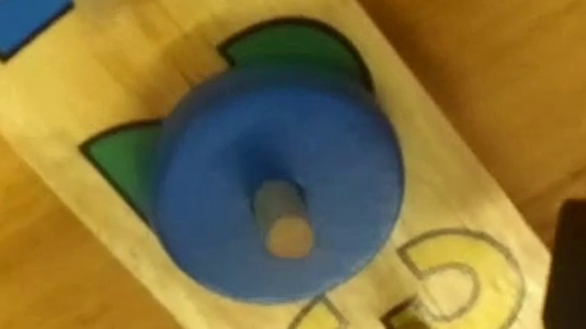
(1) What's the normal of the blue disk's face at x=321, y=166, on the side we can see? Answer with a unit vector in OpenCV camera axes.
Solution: (0.12, 0.39, -0.91)
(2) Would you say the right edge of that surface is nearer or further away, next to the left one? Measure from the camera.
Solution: Further away
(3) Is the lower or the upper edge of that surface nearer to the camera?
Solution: Upper
